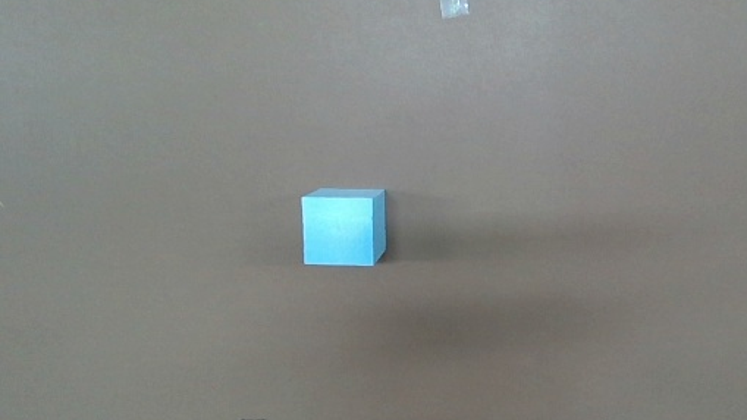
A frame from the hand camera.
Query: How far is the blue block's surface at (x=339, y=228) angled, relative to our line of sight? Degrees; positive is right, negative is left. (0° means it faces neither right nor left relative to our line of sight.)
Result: -14
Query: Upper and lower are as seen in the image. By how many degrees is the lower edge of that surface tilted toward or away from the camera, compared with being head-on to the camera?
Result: 10° away.
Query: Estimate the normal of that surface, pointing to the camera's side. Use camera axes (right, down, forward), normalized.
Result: (-0.19, 0.14, -0.97)
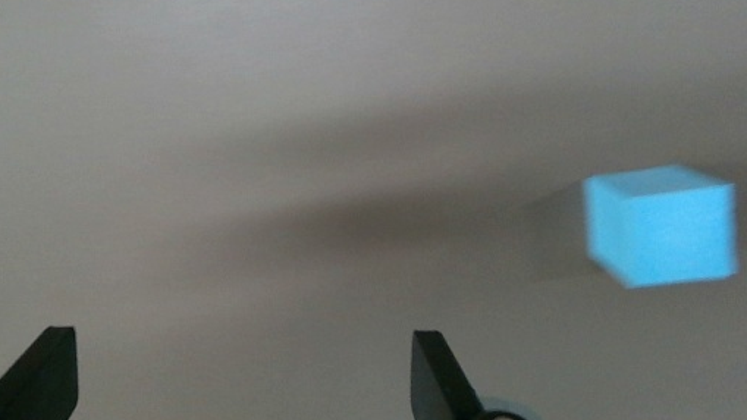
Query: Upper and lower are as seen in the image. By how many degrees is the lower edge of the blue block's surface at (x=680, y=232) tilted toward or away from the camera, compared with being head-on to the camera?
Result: 17° away.
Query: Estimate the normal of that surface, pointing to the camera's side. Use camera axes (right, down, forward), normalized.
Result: (0.03, 0.25, -0.97)
